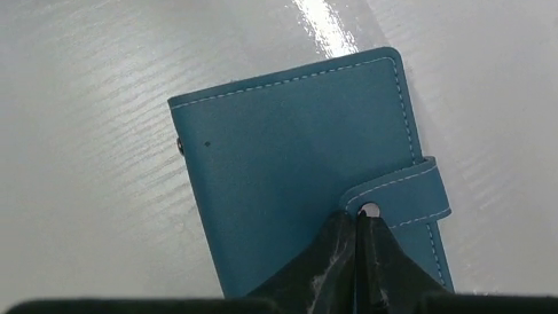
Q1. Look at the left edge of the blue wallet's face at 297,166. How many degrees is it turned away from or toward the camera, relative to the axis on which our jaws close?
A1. 7 degrees toward

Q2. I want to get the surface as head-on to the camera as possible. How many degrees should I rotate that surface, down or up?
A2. turn it 3 degrees up

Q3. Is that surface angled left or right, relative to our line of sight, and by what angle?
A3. 1 degree left

